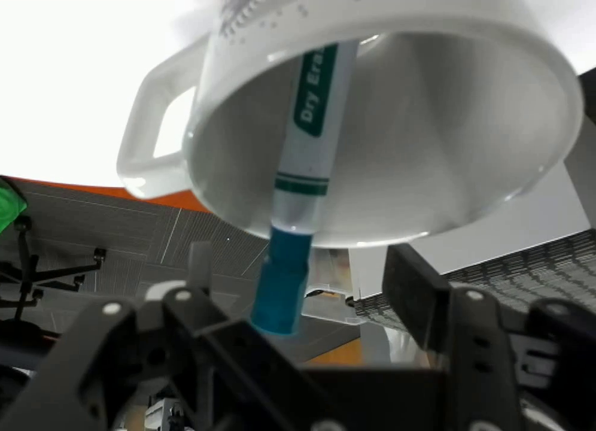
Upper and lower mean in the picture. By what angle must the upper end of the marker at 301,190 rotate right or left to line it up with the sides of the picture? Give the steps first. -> Ends: upper 334,37; lower 270,332
Result: turn it left by 12°
